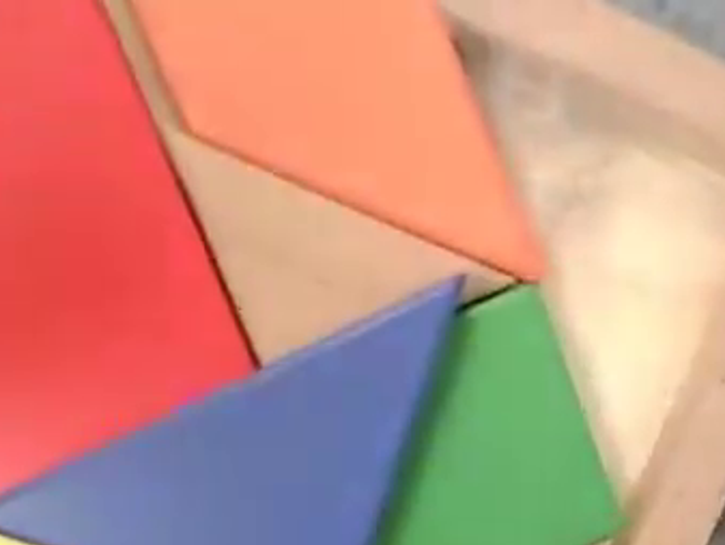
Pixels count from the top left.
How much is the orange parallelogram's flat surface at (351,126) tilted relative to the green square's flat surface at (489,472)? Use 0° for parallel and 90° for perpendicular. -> 1°
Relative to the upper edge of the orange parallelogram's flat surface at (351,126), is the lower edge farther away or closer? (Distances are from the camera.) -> closer
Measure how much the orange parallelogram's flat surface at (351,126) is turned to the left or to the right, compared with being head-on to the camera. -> 2° to the right
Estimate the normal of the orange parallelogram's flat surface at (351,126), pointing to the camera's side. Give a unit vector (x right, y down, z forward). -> [0.04, -0.08, -1.00]
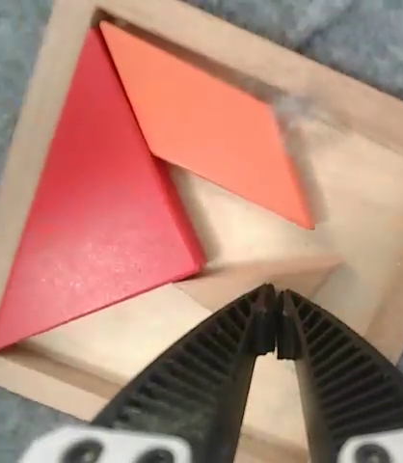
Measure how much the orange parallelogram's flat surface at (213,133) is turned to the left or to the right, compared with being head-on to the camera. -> 14° to the left
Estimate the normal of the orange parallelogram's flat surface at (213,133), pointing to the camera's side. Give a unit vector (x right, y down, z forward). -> [-0.27, 0.20, -0.94]
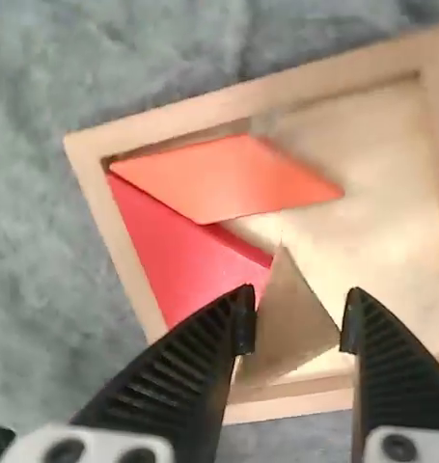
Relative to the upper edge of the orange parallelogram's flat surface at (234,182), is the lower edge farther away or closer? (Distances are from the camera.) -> farther away
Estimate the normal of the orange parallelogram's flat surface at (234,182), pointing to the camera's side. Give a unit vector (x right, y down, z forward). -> [-0.28, 0.42, -0.86]
